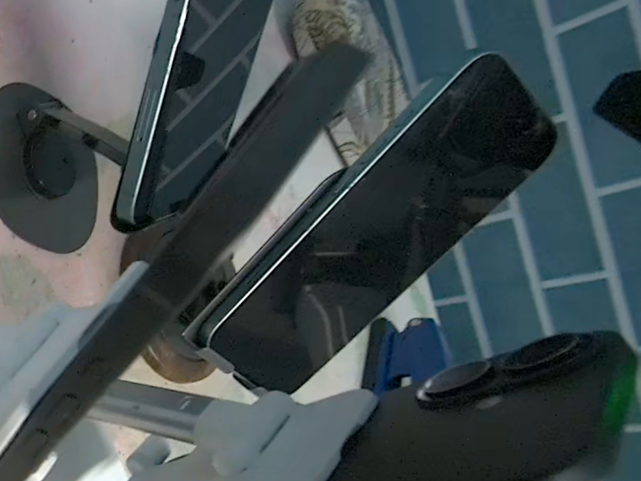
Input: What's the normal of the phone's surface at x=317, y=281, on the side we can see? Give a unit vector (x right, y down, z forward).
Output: x=0.63, y=0.33, z=-0.70
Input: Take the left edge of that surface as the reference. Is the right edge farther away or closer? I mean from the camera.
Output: Farther away
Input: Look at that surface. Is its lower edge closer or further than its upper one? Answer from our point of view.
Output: Further
